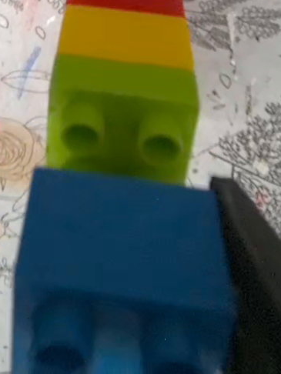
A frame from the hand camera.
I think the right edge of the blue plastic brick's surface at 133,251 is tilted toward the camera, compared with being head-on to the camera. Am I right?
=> No
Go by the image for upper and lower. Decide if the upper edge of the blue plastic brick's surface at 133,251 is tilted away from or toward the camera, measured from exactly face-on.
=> Away from the camera
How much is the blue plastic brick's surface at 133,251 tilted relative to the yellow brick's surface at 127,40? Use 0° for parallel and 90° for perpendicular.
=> 4°
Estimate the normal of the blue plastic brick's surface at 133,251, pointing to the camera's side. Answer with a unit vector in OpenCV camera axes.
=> (0.13, -0.60, -0.79)
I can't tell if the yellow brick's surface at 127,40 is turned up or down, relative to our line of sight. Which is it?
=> Up
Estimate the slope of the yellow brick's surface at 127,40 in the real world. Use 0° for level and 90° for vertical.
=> 90°
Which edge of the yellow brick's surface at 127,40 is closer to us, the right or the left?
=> The left edge
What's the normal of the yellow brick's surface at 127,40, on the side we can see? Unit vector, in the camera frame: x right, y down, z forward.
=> (0.15, -0.66, -0.74)
